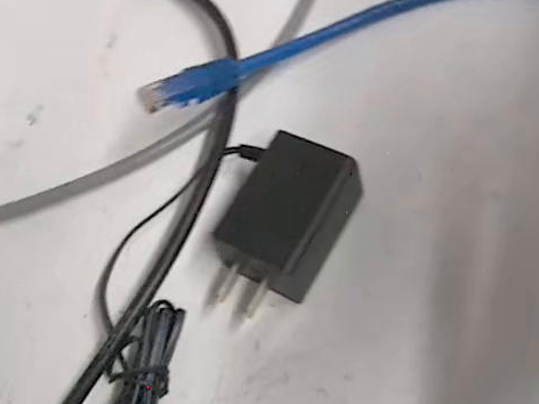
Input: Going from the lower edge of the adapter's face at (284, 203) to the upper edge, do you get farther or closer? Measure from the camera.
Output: Farther.
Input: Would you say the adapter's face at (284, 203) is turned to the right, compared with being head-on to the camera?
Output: No.
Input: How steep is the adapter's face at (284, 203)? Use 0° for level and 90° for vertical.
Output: 1 deg.
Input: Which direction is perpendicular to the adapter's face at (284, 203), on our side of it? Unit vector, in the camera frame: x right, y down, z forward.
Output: x=-0.22, y=-0.51, z=-0.83
